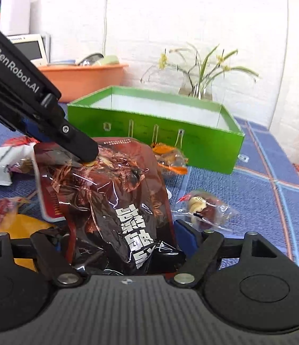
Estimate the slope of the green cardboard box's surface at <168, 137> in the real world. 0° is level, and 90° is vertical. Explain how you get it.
Normal (right, down, forward): (-0.20, 0.55, -0.81)
Up: (0.12, -0.82, -0.55)
Result: 88°

